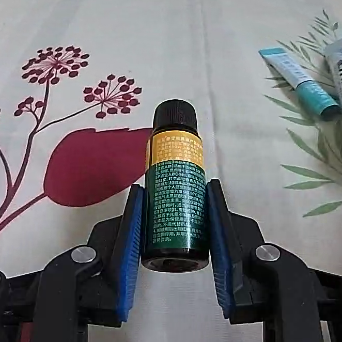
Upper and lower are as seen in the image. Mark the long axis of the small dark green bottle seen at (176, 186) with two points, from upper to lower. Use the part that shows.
(175, 99) and (176, 272)

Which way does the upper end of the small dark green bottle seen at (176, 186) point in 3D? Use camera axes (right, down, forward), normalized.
[0.01, -0.85, 0.53]

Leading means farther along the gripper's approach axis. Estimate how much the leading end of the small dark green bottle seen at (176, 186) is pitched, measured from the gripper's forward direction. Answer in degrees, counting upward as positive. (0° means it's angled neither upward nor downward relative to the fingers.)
32

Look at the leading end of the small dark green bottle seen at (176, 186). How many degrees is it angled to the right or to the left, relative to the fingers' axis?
0°.

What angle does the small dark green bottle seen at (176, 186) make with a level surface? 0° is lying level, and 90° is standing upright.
2°.

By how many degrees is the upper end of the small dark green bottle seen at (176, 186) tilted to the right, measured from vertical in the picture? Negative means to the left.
0

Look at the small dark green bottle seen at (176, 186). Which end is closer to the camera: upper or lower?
Lower.

